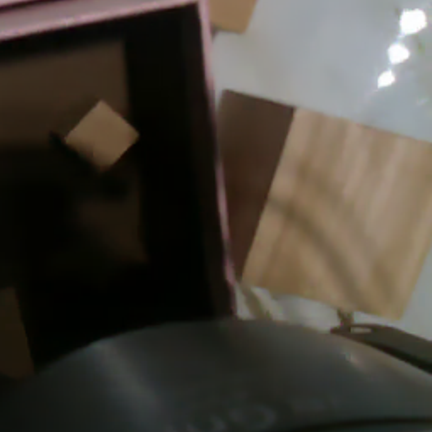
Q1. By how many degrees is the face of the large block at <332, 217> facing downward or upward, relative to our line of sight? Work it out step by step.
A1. Normal (right, down, forward): (0.38, 0.26, -0.89)
Result: 17 degrees down

